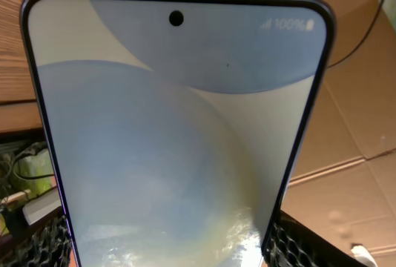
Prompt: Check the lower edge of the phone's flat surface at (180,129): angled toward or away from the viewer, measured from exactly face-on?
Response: Away from the viewer.

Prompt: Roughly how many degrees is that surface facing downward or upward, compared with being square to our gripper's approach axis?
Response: 1 degree upward.

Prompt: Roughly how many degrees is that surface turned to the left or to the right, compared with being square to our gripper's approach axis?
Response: 2 degrees to the left.

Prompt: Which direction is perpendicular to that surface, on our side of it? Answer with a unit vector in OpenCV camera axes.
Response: x=0.06, y=0.42, z=-0.90

